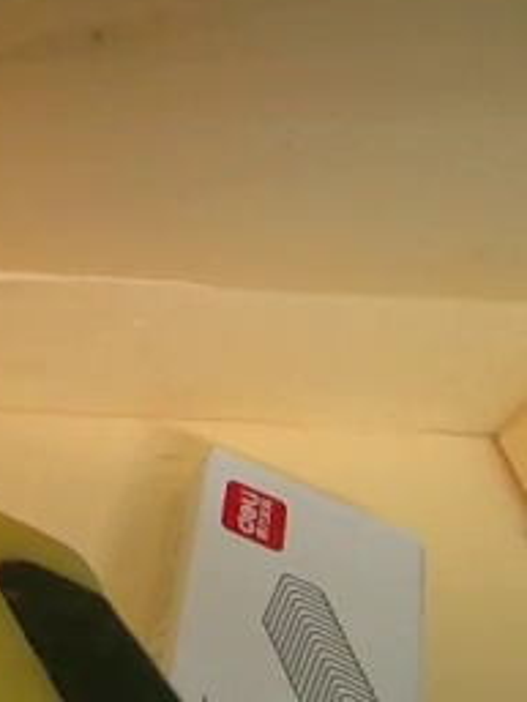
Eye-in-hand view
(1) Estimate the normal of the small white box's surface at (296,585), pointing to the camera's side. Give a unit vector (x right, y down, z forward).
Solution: (0.41, -0.48, -0.77)
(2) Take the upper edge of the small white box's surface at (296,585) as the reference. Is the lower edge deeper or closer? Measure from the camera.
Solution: Closer.
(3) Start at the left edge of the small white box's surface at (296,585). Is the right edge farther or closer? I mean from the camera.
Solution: Farther.
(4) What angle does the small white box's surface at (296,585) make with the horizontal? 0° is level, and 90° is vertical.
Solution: 1°.
